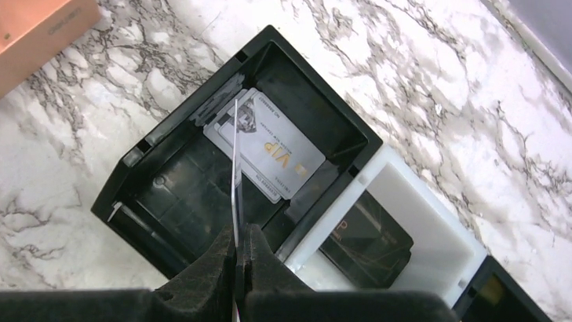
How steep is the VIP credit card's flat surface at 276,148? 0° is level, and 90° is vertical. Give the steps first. Normal (right, down, forward): (0.30, -0.16, -0.94)
Up: (0.31, -0.17, -0.94)
Result: 1 degree
